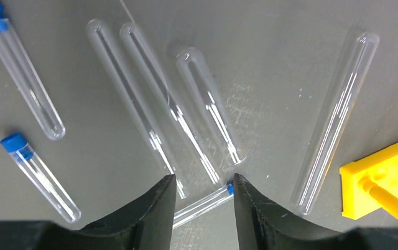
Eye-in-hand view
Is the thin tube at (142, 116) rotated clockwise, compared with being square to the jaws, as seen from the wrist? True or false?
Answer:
false
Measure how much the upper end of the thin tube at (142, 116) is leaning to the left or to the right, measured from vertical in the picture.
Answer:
29 deg left
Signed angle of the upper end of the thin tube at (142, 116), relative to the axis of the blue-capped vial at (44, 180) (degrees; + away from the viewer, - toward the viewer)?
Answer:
5
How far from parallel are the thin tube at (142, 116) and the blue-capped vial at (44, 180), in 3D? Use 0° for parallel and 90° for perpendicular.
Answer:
7 deg
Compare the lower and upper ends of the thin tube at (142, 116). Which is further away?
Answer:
lower
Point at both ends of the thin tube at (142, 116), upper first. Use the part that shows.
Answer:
(90, 21) and (186, 196)
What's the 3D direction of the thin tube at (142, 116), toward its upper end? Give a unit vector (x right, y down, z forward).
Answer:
(-0.36, -0.84, -0.41)
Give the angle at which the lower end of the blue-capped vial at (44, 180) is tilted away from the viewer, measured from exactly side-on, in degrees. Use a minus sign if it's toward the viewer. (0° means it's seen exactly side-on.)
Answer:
25
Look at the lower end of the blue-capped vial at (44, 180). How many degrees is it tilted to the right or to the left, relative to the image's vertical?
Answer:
40 deg right
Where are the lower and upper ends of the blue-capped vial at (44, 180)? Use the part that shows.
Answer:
(77, 220) and (7, 136)
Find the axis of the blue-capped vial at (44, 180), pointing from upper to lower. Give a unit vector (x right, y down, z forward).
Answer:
(0.25, 0.85, 0.47)
